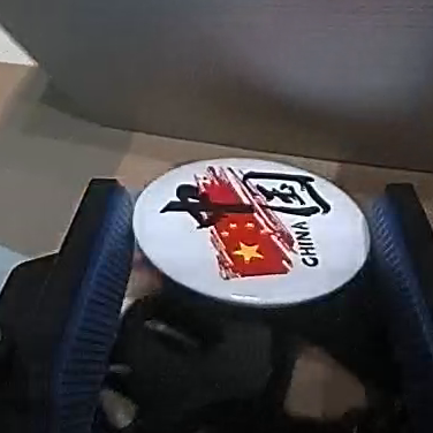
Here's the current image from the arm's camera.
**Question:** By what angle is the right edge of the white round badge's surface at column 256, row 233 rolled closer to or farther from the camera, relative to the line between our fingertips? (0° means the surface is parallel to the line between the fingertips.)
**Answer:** Farther by 8 degrees.

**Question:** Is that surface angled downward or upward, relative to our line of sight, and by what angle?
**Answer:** Up by 46 degrees.

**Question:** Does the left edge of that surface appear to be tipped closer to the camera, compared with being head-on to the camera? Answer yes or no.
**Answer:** Yes.

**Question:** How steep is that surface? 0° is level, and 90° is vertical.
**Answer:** 38 degrees.

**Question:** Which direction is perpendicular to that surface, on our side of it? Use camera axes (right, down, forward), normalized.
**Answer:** x=0.11, y=-0.72, z=-0.68

